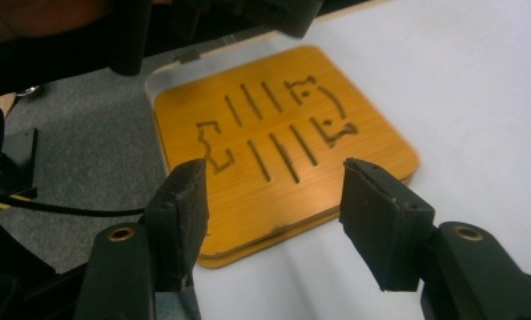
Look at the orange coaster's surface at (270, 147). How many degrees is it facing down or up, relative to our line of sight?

37° up

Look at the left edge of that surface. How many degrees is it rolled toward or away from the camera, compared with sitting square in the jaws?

7° away

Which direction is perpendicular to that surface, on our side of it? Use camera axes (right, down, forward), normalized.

(-0.06, -0.56, -0.83)

